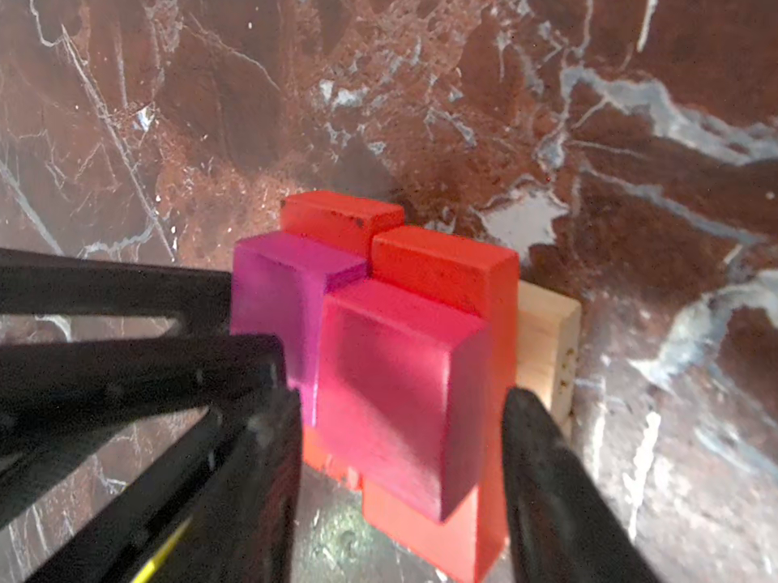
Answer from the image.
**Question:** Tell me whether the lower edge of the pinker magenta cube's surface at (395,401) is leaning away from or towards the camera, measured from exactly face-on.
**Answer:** away

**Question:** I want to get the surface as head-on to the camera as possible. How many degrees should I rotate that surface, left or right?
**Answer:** turn it right by 40°

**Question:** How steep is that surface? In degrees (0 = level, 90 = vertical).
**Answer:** 2°

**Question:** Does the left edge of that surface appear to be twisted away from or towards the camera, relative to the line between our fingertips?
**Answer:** away

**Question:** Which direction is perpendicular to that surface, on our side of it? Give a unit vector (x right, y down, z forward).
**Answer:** (-0.61, 0.23, -0.76)

